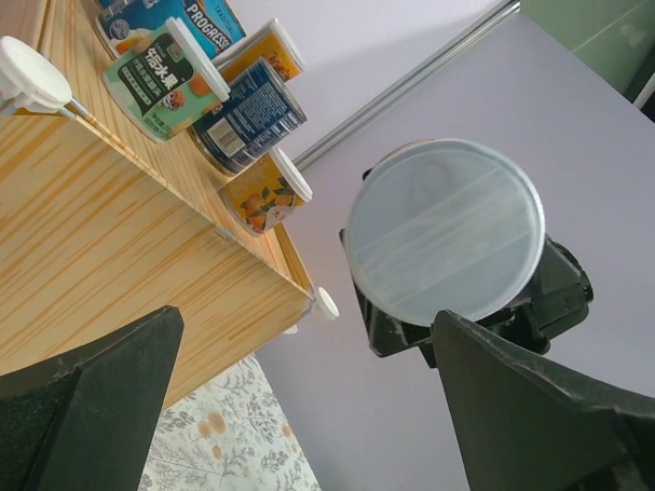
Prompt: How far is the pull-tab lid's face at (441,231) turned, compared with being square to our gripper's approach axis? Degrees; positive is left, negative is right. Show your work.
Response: Normal (right, down, forward): [-0.19, 0.19, -0.96]
Fingers: [-0.03, -0.74, 0.67]
Result: 16

